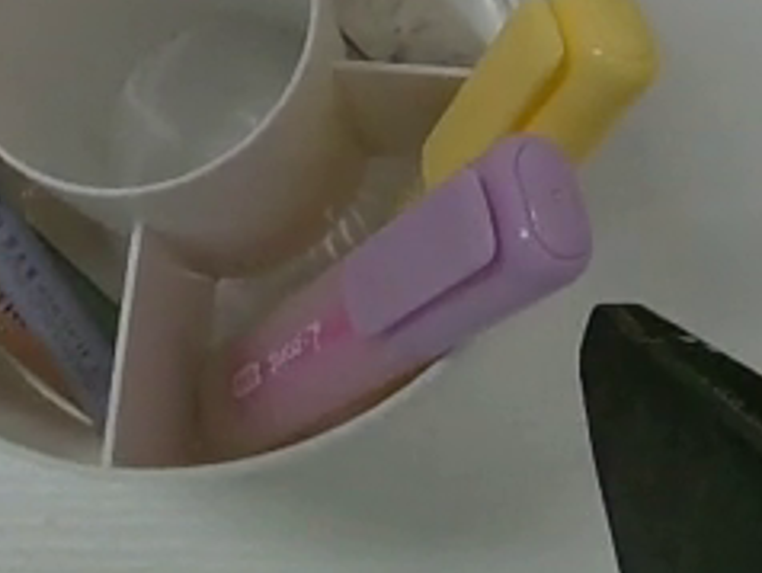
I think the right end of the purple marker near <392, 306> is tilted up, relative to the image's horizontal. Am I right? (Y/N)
Y
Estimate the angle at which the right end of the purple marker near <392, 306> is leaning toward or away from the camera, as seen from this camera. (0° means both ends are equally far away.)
48 degrees toward the camera
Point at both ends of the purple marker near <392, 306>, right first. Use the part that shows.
<580, 174> and <205, 436>
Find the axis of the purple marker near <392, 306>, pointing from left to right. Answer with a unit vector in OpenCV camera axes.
x=0.57, y=-0.41, z=-0.71
